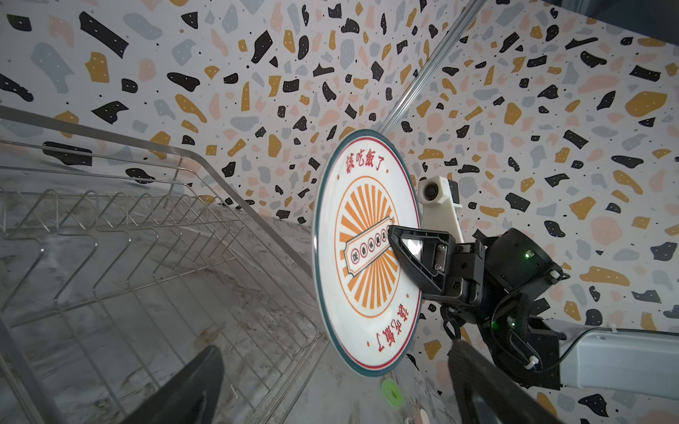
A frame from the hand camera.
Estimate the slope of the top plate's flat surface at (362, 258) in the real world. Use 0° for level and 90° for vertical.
45°

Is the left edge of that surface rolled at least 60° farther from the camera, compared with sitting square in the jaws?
no

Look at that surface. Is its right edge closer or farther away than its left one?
farther away

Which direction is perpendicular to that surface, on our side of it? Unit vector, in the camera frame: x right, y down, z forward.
x=0.80, y=-0.12, z=-0.59

